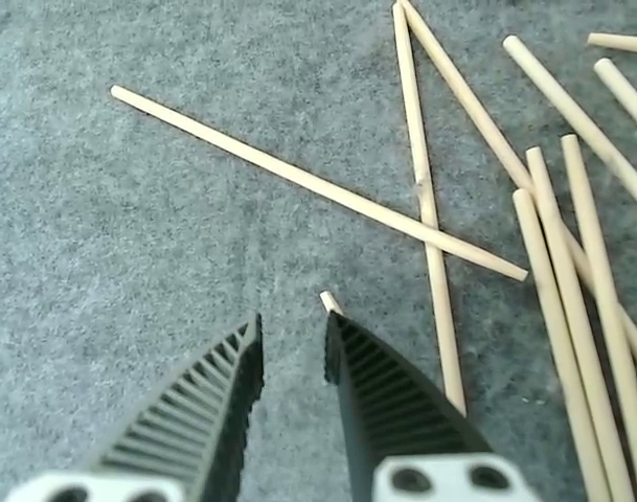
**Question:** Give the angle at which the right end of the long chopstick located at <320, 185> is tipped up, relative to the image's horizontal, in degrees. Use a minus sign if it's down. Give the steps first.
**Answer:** Ends: right <525, 279>; left <111, 90>
Result: -25

